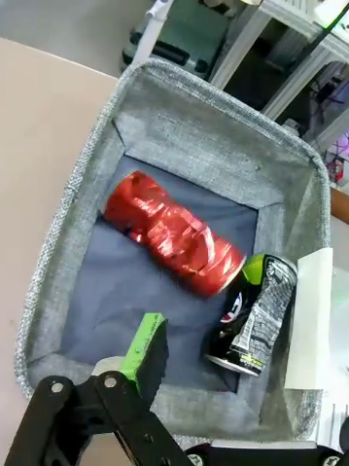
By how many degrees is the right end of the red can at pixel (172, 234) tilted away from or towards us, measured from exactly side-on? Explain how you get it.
Ends: right (230, 281); left (116, 186)
Axis, left to right (right, down, forward): [0.77, 0.64, 0.01]
Result: 0 deg
